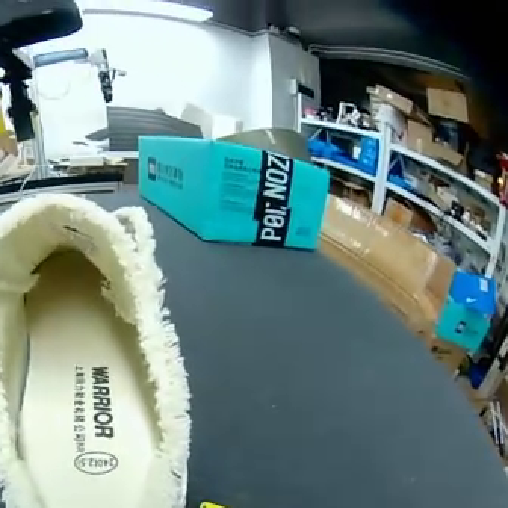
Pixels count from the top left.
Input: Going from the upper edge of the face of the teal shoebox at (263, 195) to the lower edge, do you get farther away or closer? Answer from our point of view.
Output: Farther away.
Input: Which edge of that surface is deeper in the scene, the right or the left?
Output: The right edge.
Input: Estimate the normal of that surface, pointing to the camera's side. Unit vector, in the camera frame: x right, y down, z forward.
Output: [0.53, 0.38, -0.76]
